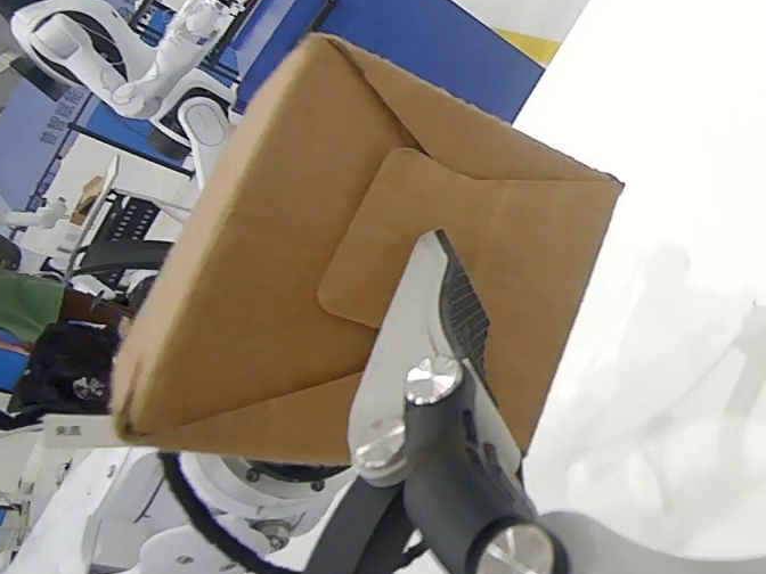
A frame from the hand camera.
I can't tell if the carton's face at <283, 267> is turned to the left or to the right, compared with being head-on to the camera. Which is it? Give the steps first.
Normal (right, down, forward): x=0.49, y=0.13, z=-0.86
Result: to the right
